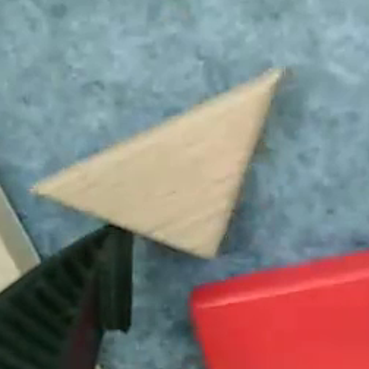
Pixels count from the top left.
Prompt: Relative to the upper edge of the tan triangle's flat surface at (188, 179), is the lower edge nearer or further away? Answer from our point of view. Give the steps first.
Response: Normal (right, down, forward): x=-0.11, y=0.34, z=-0.93
Result: further away

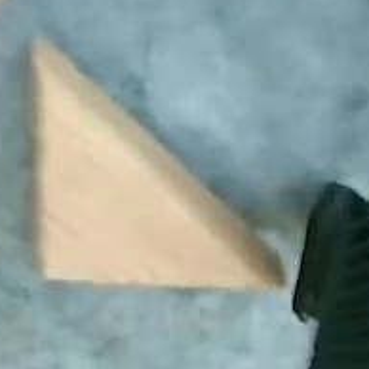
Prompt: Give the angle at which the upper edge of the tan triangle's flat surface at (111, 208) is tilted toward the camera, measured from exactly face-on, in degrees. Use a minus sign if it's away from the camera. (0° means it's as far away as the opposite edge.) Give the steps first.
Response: Normal (right, down, forward): x=0.10, y=0.57, z=-0.81
Result: 36

